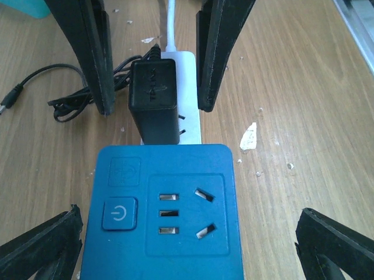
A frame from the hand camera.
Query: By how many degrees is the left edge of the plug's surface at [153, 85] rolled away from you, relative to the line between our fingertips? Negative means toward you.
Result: -2
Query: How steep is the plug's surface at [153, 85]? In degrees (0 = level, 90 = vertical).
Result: 2 deg
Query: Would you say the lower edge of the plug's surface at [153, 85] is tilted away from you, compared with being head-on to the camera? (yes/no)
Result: No
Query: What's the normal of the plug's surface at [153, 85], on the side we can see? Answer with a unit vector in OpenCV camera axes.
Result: [0.03, -0.42, -0.91]
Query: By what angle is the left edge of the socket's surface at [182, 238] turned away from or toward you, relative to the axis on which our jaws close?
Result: 1 deg toward
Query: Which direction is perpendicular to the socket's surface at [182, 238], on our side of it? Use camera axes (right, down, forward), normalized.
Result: [0.00, -0.42, -0.91]
